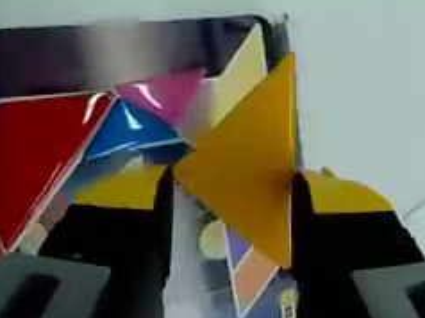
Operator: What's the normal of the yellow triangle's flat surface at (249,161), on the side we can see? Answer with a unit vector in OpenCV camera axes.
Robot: [0.00, 0.26, -0.97]
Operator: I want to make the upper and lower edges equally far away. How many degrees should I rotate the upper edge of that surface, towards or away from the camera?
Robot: Turn it away from the camera by 15 deg
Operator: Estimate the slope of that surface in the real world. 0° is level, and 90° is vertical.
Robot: 25 deg
